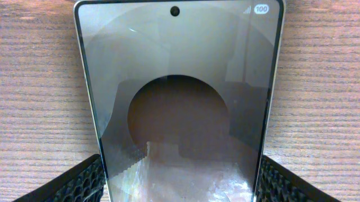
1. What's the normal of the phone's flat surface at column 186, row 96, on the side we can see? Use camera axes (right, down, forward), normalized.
(-0.01, 0.30, -0.95)
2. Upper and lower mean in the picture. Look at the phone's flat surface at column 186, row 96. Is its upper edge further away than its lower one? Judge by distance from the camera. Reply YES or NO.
NO
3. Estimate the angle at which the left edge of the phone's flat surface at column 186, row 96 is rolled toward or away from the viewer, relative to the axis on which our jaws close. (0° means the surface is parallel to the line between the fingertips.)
0°
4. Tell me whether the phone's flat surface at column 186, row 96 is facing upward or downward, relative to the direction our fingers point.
up
